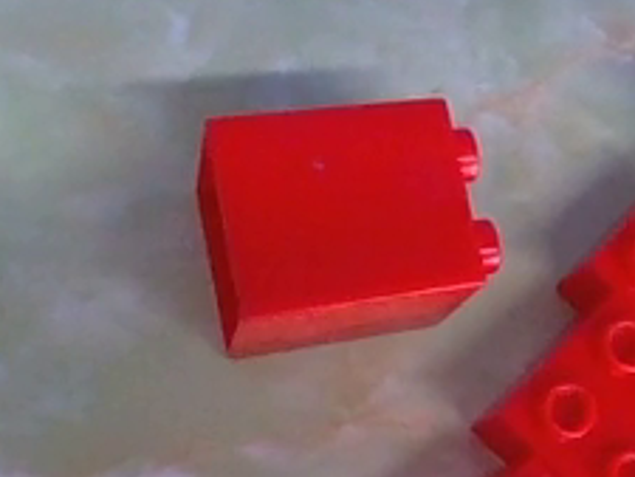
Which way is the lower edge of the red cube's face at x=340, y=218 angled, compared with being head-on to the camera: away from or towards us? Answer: Towards us.
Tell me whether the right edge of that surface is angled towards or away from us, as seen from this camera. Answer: Away from us.
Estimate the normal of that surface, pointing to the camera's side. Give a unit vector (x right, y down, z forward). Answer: (0.14, -0.28, -0.95)
